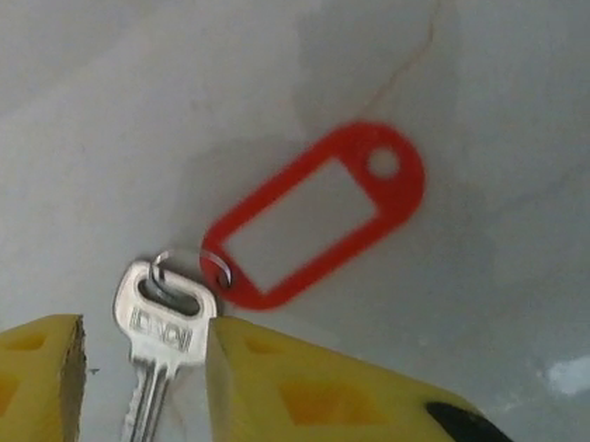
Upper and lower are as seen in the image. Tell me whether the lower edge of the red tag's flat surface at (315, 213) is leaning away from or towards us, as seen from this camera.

Away from us.

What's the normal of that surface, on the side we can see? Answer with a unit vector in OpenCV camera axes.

[-0.11, 0.28, -0.95]

